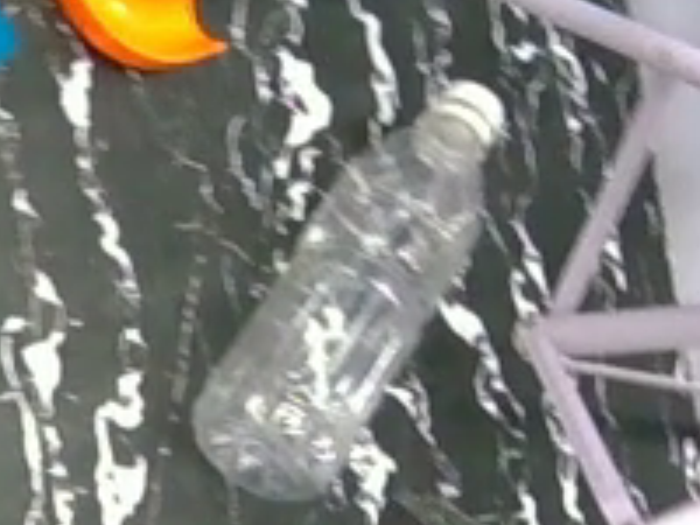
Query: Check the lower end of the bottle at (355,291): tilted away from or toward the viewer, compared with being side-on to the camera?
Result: toward
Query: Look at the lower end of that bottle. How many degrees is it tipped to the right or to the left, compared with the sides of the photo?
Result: left by 31°
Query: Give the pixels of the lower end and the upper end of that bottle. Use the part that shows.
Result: (238,487) and (477,83)
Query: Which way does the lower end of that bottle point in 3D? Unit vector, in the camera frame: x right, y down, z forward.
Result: x=-0.41, y=0.70, z=-0.59
